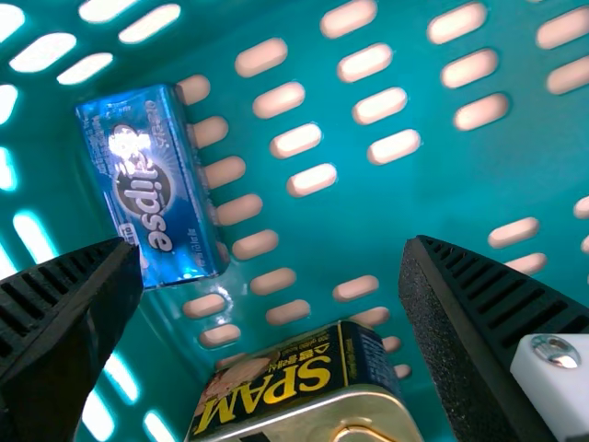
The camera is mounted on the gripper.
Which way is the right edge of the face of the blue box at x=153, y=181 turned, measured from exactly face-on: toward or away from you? toward
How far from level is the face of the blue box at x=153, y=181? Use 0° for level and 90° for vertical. 2°
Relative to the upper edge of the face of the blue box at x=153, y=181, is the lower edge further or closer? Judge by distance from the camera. further
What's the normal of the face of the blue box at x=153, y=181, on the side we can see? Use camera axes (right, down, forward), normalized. [-0.07, 0.27, -0.96]
